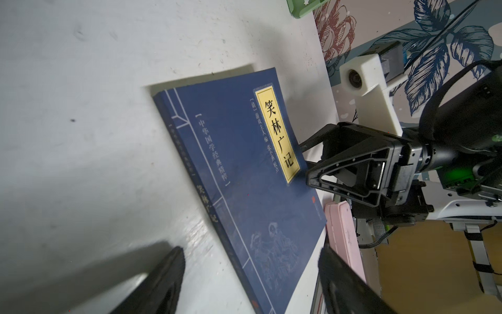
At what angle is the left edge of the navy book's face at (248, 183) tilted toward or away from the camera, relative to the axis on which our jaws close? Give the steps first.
Normal (right, down, forward): x=0.75, y=-0.12, z=-0.66
Line between the fingertips: x=1.00, y=0.00, z=0.02
Result: 47° toward
